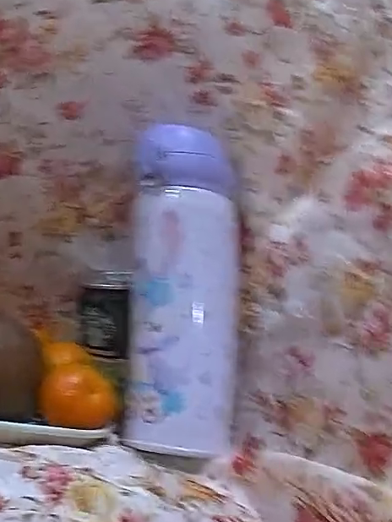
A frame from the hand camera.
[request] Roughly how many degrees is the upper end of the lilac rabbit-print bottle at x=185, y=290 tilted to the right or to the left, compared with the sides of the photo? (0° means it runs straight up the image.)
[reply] 1 degree right
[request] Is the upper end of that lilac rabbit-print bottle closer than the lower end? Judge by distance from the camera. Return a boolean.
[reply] False
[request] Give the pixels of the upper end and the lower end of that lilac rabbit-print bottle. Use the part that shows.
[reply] x=181, y=125 and x=174, y=455
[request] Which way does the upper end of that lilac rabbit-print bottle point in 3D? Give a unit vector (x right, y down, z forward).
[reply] [0.05, -0.97, 0.22]
